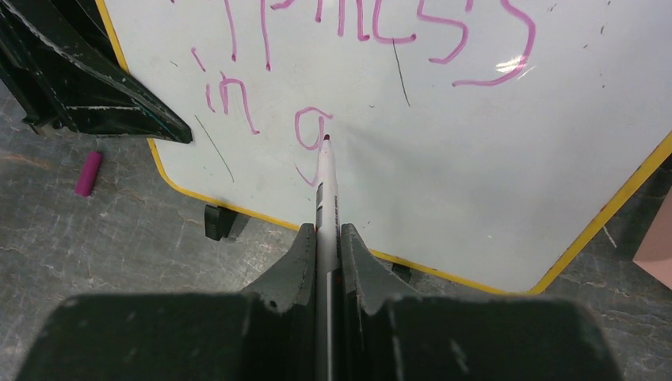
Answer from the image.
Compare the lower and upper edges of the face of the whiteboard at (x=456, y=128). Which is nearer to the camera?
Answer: Upper.
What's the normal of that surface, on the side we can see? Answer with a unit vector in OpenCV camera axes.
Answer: [-0.28, 0.63, -0.73]
